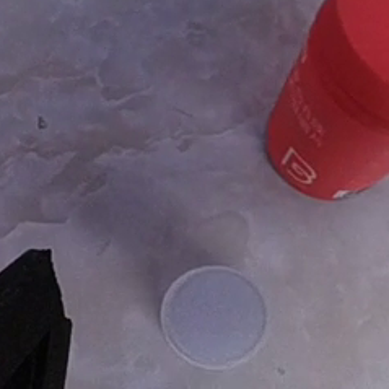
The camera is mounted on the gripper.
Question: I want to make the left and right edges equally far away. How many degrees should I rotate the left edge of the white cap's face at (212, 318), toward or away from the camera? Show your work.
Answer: Normal (right, down, forward): (-0.05, -0.17, -0.98)
Result: Turn it 1 degree toward the camera.

